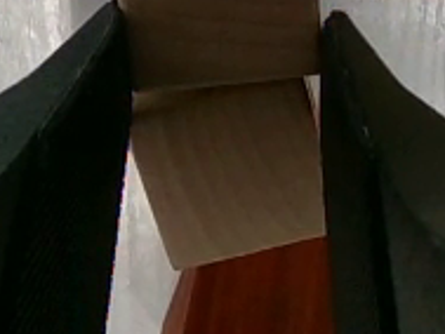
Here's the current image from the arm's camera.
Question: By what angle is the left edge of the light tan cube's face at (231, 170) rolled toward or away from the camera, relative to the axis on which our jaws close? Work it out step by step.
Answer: Normal (right, down, forward): [0.08, 0.38, -0.92]
Line between the fingertips: [1.00, 0.02, -0.05]
Result: 7 degrees toward the camera

